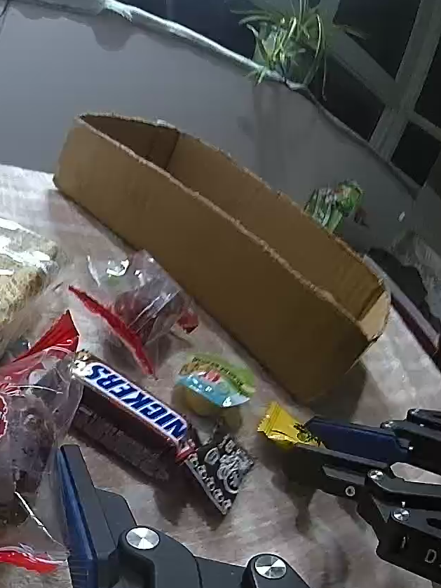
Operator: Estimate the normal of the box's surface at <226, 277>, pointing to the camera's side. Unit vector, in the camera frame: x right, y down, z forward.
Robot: x=-0.48, y=0.33, z=-0.81
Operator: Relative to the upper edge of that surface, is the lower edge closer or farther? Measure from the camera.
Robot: Farther
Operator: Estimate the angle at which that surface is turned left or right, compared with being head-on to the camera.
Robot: 29° left
